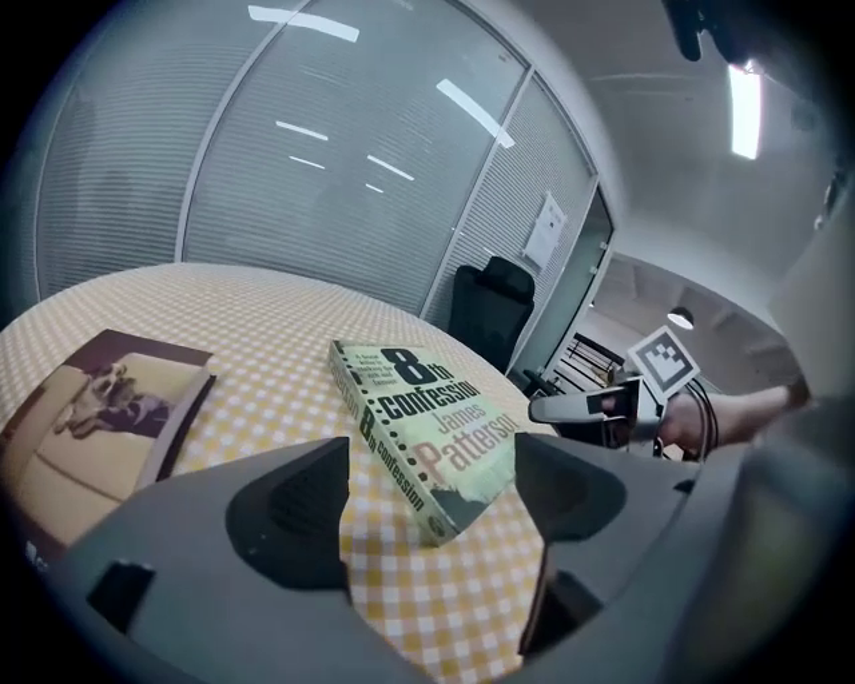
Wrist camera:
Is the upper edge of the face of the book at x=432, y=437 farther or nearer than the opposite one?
Farther
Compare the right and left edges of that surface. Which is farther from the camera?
Right
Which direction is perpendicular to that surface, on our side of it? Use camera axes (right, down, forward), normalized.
[0.37, -0.86, -0.34]
